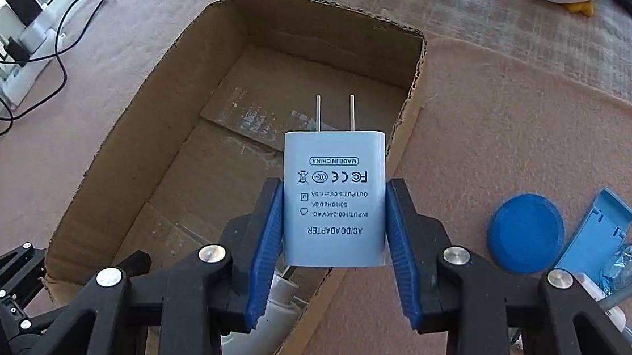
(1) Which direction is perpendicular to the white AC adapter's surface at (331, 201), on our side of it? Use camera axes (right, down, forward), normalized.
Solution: x=-0.07, y=-0.05, z=-1.00
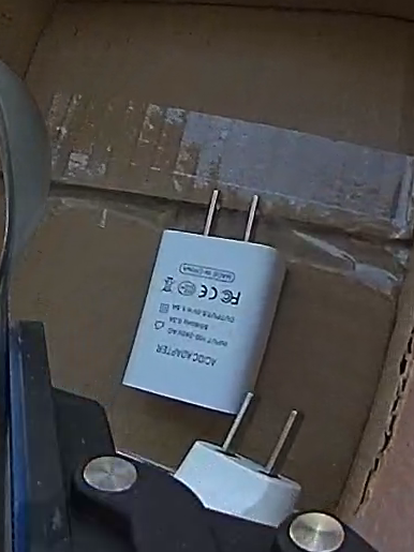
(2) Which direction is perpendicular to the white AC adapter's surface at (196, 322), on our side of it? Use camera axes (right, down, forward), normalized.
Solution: x=-0.28, y=-0.23, z=-0.93
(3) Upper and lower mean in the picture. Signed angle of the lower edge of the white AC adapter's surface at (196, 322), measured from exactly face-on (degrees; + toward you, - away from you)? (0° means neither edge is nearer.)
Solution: 10
